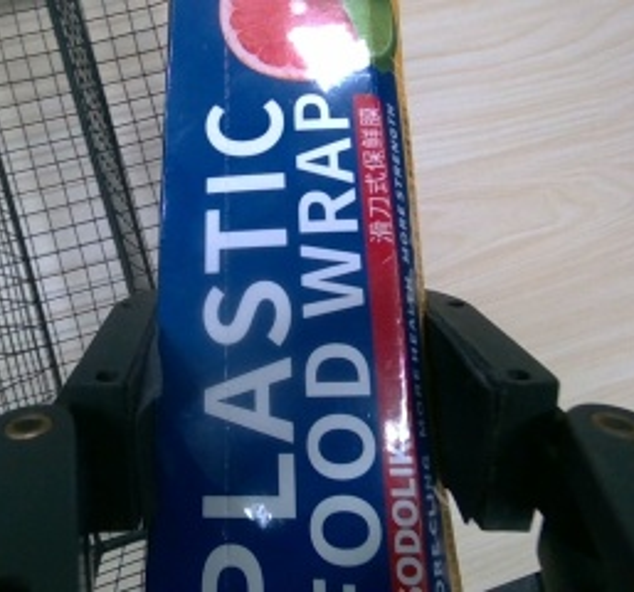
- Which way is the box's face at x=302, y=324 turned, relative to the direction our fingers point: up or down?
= Up
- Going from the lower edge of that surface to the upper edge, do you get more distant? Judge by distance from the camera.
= Yes
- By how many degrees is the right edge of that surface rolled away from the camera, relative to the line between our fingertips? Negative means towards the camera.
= -7
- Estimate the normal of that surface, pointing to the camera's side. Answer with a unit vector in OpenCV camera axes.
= x=0.02, y=-0.28, z=-0.96
